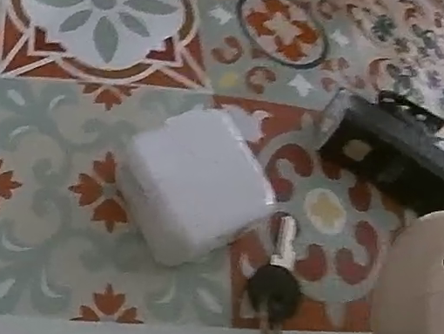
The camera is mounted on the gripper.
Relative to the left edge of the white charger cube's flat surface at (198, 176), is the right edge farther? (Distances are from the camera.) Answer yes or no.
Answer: yes
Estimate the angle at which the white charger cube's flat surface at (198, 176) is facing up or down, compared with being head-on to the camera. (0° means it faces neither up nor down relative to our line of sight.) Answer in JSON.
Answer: {"direction": "up", "degrees": 25}
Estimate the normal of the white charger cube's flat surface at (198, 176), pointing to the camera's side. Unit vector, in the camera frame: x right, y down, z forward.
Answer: (0.33, -0.42, -0.85)
